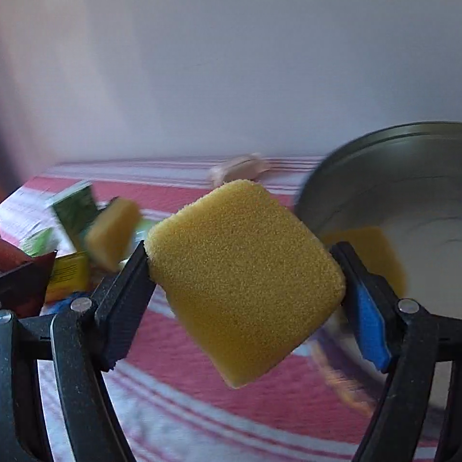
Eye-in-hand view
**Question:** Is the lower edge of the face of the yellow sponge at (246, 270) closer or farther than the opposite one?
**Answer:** Closer.

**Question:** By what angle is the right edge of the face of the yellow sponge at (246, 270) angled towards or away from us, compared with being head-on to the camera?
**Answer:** Towards by 1 deg.

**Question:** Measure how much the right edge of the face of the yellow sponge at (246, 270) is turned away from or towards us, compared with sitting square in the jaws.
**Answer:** Towards by 2 deg.

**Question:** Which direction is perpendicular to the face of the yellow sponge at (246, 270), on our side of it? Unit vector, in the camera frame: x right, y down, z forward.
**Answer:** [-0.07, -0.33, -0.94]

